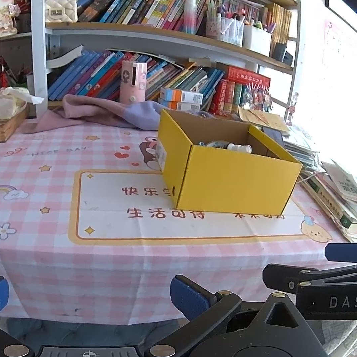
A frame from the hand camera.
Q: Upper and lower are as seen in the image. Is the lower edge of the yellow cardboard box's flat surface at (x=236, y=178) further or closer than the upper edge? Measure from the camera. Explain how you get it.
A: Normal (right, down, forward): x=0.24, y=0.52, z=-0.82
Result: Further
